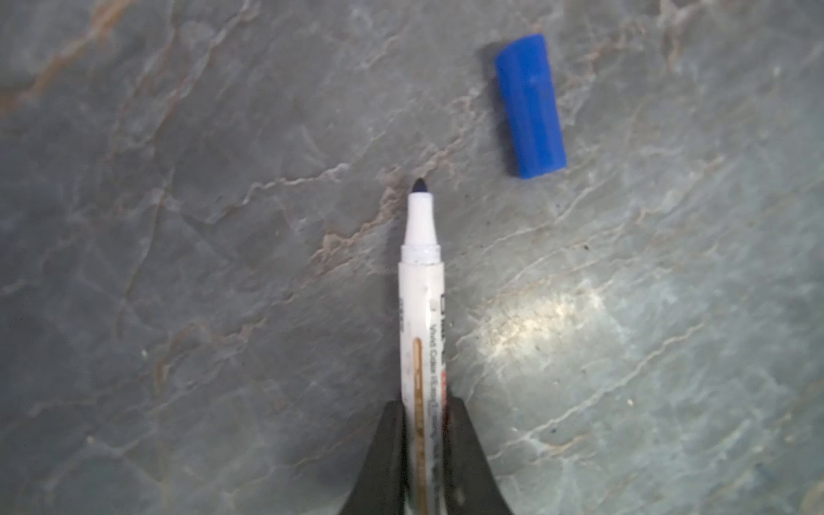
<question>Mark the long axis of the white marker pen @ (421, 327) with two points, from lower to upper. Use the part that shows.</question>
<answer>(423, 514) and (419, 178)</answer>
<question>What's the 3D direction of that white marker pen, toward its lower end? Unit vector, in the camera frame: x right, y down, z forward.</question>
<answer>(0.01, 1.00, 0.04)</answer>
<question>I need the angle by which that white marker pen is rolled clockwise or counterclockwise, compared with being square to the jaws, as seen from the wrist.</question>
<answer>1 degree counterclockwise.</answer>
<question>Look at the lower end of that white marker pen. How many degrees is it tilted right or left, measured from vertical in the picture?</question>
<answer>1 degree right.</answer>
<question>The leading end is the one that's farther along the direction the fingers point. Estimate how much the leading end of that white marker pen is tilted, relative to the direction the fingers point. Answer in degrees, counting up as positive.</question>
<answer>65</answer>
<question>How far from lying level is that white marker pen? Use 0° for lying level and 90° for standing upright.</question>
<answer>4 degrees.</answer>
